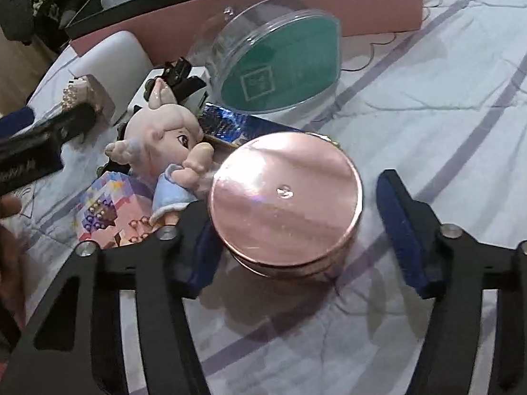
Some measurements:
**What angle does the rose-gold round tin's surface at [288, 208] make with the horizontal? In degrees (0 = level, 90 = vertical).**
7 degrees

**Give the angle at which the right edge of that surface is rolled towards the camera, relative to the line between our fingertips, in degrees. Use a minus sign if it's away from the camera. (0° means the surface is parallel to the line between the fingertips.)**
3

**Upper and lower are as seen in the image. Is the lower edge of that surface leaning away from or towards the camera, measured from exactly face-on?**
towards

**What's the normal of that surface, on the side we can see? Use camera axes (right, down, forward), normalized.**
[-0.18, -0.32, -0.93]

